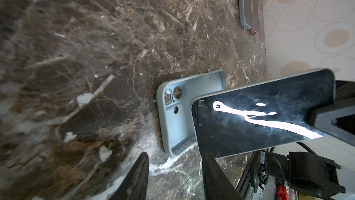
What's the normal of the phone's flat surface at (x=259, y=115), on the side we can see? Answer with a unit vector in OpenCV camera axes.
x=0.02, y=0.28, z=-0.96
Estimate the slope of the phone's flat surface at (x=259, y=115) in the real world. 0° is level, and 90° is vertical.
46°
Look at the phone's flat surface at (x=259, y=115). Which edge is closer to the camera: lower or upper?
the upper edge
